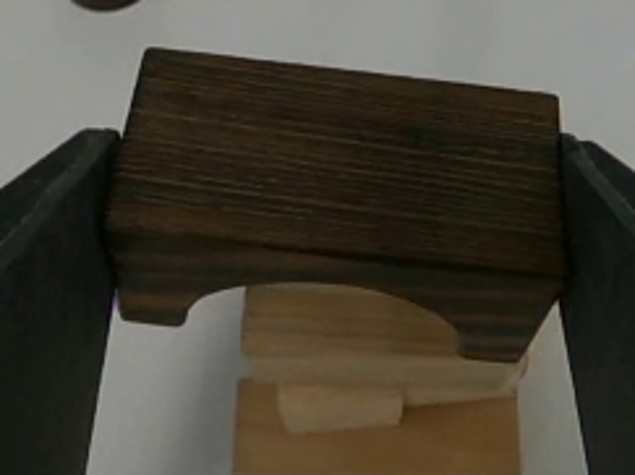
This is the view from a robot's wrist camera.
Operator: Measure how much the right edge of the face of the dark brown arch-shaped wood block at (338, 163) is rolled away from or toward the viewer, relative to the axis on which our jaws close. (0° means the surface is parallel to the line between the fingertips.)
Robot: Away from the viewer by 4°.
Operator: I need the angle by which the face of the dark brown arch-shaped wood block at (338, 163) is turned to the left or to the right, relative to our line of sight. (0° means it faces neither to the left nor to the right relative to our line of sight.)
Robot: To the right by 4°.
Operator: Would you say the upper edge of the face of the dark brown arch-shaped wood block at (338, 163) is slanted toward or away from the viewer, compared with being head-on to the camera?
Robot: Away from the viewer.
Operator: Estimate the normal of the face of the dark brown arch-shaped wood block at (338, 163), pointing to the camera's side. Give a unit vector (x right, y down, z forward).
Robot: (0.05, -0.40, -0.92)
